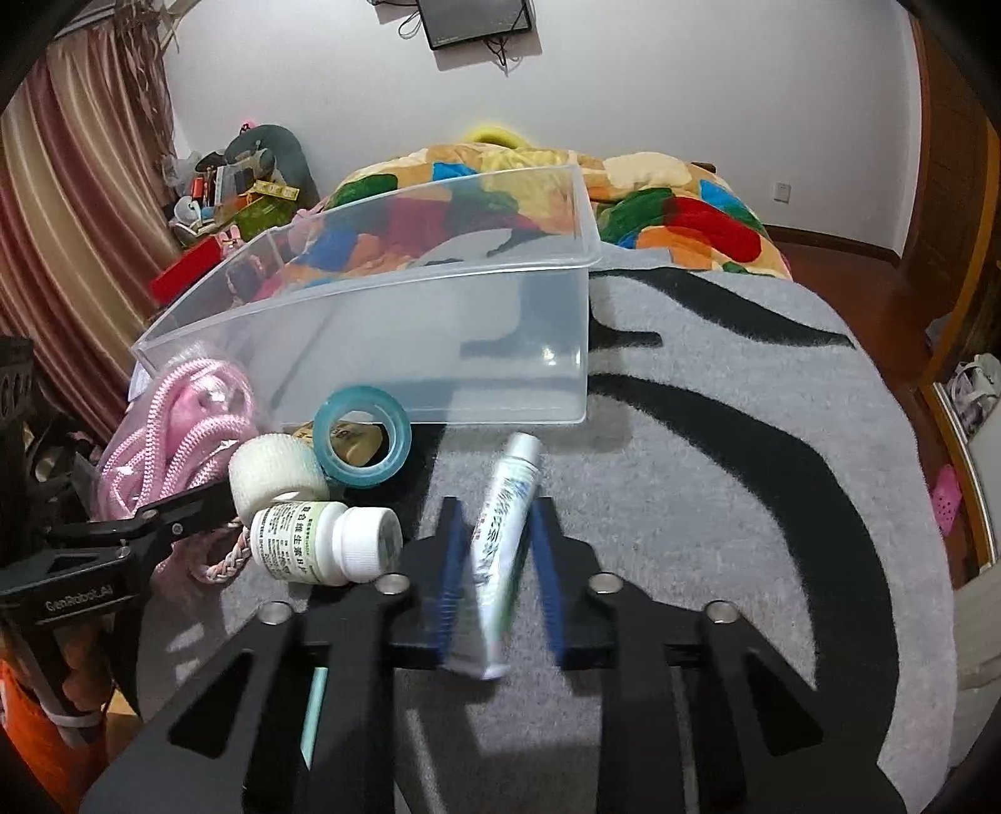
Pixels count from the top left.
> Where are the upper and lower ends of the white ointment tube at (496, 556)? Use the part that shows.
(523, 432) and (467, 677)
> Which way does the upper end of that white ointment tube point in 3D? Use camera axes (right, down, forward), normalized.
[0.20, -0.78, 0.59]
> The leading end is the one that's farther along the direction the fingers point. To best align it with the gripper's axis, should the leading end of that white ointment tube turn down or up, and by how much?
Turn it 39 degrees down.
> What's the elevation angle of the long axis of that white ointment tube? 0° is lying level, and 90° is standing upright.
5 degrees.
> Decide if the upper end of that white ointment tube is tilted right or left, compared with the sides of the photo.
Right.
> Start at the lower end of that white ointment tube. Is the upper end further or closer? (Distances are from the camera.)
Further.
